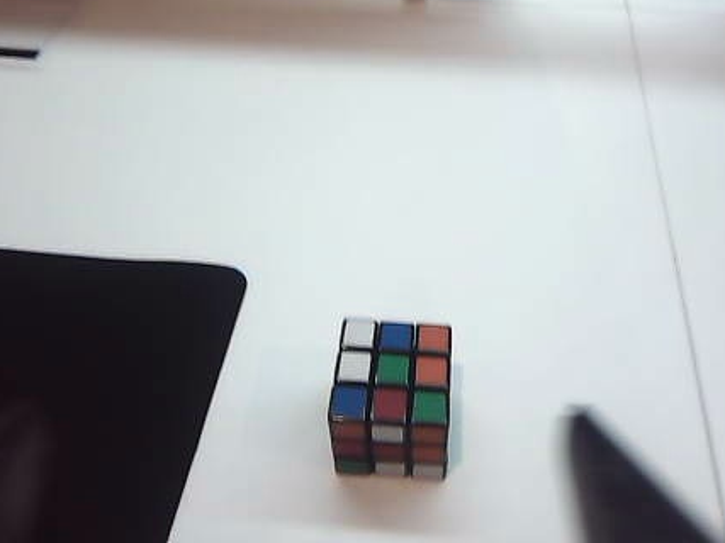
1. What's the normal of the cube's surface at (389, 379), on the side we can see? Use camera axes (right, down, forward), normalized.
[-0.02, -0.61, -0.79]
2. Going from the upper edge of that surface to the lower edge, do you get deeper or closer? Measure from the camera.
Closer
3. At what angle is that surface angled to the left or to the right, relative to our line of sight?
0°
